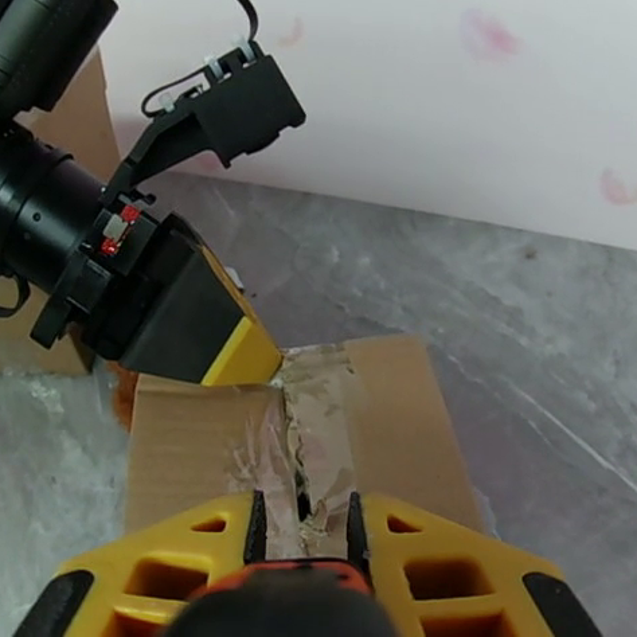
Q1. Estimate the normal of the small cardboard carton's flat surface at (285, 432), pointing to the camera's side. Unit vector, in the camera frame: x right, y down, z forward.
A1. [-0.06, -0.69, -0.72]

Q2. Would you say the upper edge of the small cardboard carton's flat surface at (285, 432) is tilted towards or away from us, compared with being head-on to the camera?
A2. Away.

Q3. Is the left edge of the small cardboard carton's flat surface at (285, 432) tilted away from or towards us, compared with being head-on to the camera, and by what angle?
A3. Away by 7 degrees.

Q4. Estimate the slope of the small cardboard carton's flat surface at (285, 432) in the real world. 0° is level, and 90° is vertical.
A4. 1 degree.

